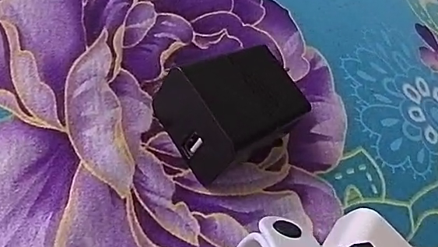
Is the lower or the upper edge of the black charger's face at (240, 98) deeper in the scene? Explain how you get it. Normal (right, down, forward): (0.46, -0.50, -0.73)
Result: the upper edge
